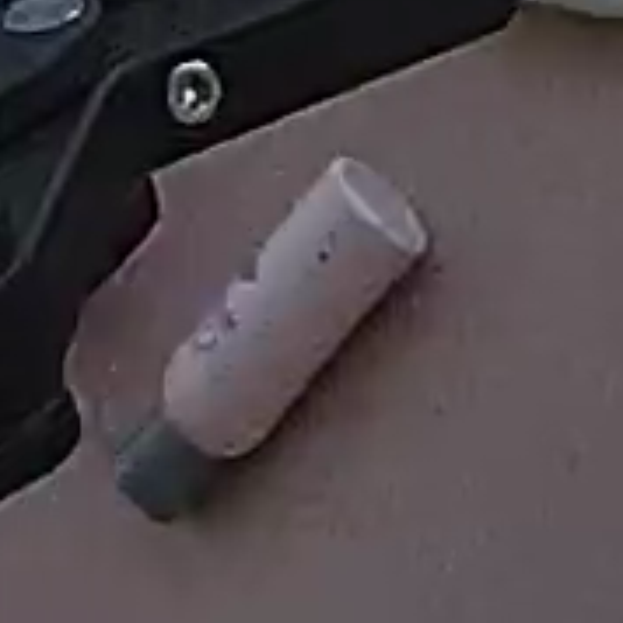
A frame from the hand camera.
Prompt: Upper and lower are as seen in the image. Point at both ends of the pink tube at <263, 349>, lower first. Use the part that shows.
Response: <136, 507> and <395, 192>

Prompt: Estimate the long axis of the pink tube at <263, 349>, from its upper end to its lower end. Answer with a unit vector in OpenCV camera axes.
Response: x=-0.61, y=0.67, z=0.41

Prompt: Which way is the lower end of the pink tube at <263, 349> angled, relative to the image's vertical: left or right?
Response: Left.

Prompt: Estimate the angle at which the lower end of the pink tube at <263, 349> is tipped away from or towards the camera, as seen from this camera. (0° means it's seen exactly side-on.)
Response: 26° away from the camera.

